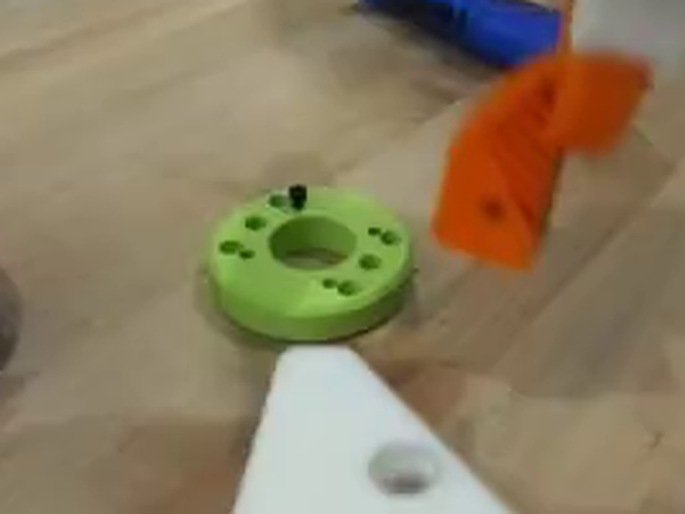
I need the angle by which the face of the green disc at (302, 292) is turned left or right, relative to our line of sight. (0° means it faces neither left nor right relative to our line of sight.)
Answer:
left by 3°
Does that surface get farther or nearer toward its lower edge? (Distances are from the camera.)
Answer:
nearer
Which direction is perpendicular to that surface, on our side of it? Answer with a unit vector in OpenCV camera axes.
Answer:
x=-0.01, y=-0.76, z=-0.64
